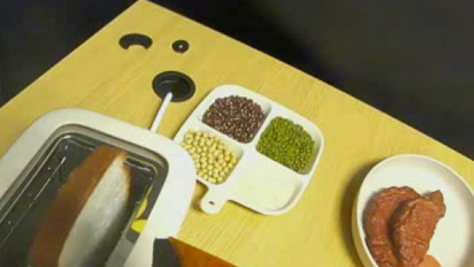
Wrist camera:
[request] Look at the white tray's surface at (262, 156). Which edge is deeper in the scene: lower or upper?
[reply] Upper.
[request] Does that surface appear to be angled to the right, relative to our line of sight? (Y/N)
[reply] Y
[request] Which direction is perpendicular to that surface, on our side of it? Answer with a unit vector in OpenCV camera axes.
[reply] [0.26, -0.57, -0.78]
